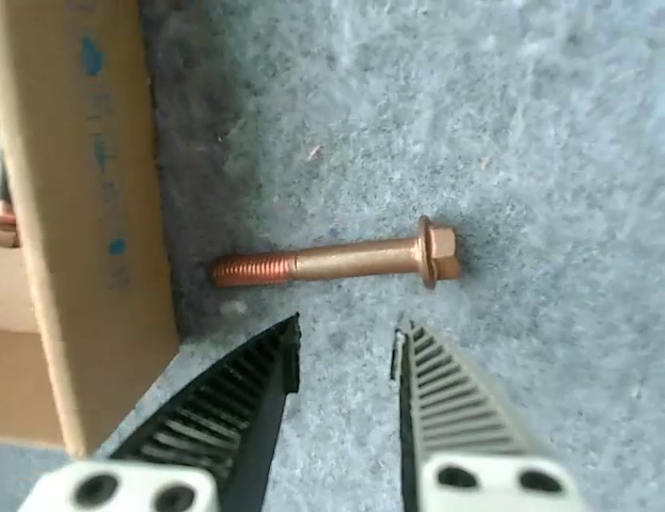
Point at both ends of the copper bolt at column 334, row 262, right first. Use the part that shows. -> column 459, row 250 and column 210, row 275
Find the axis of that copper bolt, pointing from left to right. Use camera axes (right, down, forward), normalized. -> [0.96, -0.10, -0.26]
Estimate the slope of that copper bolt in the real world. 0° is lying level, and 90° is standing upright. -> 2 degrees
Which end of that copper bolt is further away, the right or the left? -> the left end
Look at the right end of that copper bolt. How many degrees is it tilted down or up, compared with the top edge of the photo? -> 6 degrees up
